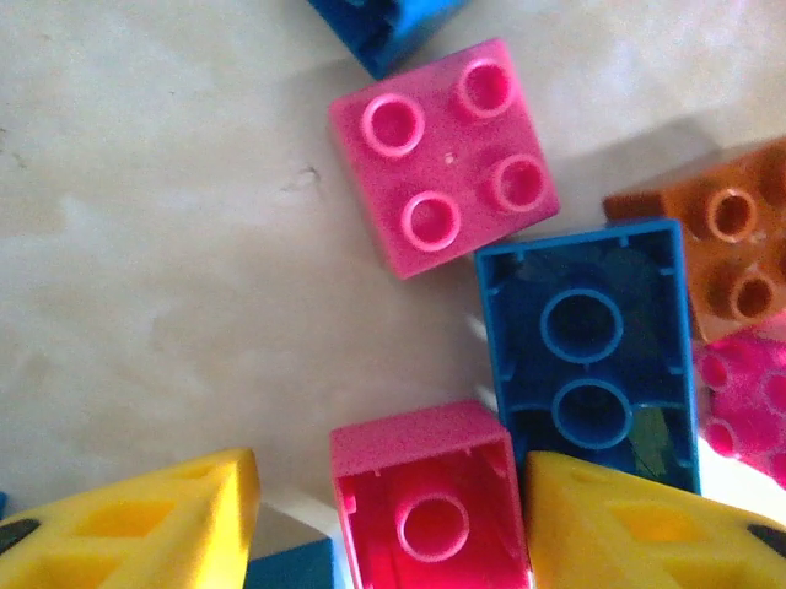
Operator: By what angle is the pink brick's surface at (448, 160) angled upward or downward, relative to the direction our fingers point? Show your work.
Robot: Normal (right, down, forward): (0.16, 0.19, -0.97)
Fingers: (-0.01, -0.43, 0.90)
Result: 14 deg up
